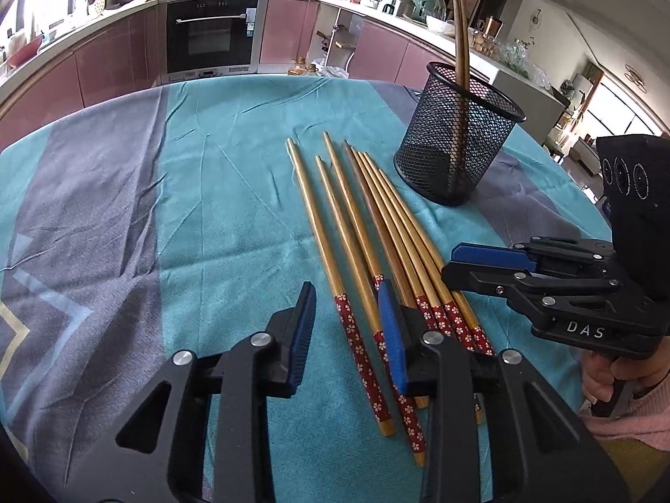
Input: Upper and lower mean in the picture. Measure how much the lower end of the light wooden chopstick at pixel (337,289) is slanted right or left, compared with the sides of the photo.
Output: 19 degrees right
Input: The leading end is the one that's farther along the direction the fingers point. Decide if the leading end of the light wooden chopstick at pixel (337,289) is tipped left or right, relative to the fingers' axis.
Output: left
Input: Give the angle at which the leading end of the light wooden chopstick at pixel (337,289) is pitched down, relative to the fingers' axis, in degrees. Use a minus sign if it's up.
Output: -38
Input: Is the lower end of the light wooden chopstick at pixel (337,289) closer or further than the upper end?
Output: closer
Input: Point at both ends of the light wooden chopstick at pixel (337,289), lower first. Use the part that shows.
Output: (390,435) and (291,138)
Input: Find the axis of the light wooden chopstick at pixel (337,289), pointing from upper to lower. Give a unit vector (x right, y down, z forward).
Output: (0.28, 0.83, -0.49)
